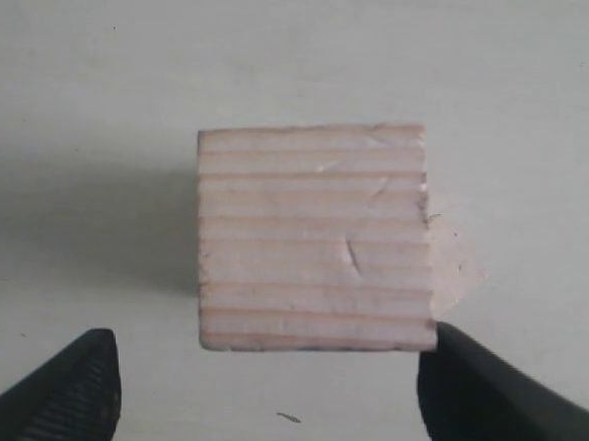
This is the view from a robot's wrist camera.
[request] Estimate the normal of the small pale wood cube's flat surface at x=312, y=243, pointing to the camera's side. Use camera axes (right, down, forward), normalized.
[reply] [0.02, -0.15, -0.99]
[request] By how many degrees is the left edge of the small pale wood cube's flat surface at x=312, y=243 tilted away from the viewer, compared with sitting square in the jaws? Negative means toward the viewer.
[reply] 4
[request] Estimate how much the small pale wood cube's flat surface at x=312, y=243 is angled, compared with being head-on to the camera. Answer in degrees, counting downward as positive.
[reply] -6
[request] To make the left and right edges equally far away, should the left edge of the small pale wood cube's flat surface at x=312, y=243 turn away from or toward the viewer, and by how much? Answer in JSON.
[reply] {"turn": "away", "degrees": 3}
